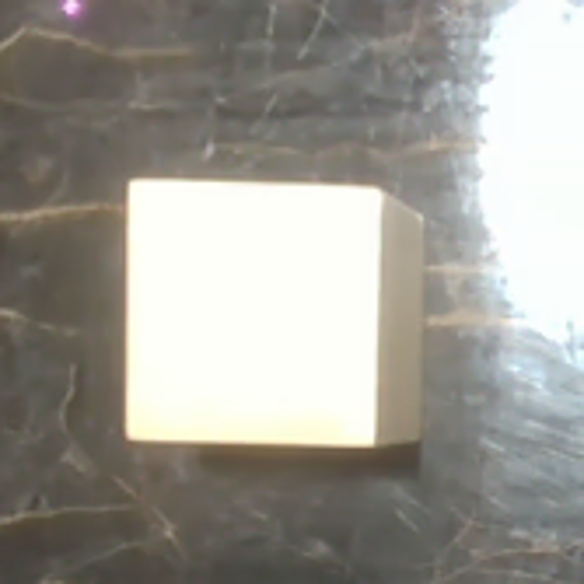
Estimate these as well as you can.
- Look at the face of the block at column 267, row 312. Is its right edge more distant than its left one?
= No
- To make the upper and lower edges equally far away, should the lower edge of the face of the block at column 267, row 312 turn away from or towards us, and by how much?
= Turn it away from us by 4 degrees
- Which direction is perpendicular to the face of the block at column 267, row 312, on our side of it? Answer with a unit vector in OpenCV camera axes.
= (-0.27, -0.09, -0.96)
